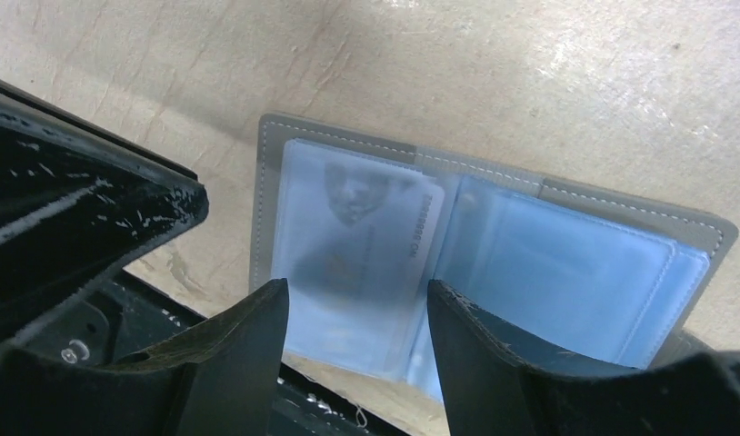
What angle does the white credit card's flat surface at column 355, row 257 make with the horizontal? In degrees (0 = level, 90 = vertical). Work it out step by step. Normal (right, down, forward): [-0.18, 0.37, -0.91]
Up: [-0.24, 0.35, -0.91]
Result: 4 deg
